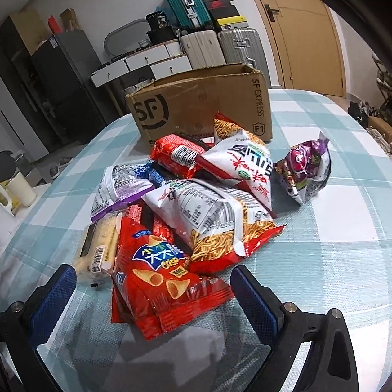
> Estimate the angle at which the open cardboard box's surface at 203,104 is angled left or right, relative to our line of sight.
Left by 5°
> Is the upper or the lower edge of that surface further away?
Lower
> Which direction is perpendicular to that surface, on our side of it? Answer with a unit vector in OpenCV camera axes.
(-0.15, 0.69, -0.71)
